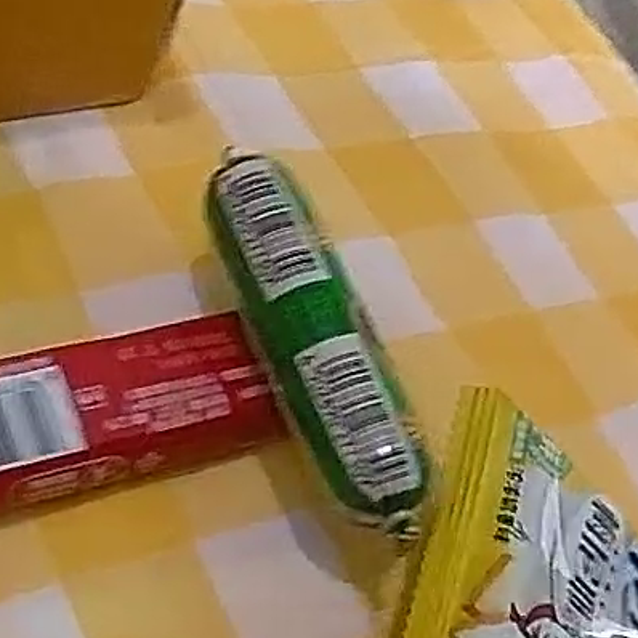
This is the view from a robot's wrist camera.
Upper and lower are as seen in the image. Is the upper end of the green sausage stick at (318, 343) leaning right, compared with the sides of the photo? no
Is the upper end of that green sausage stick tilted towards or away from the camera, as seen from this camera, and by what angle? away by 23 degrees
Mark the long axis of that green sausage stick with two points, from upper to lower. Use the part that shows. (236, 151) and (395, 536)
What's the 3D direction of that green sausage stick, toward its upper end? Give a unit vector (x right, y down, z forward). [-0.35, -0.85, 0.40]
